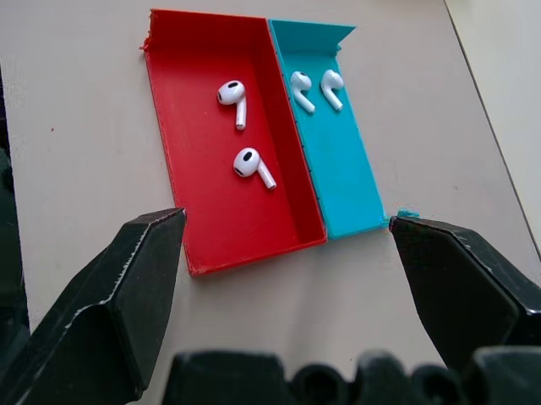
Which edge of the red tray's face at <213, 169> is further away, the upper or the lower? upper
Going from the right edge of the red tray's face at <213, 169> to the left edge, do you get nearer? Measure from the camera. yes
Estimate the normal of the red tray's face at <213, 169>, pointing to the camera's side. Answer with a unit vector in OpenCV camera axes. [0.35, -0.27, -0.90]
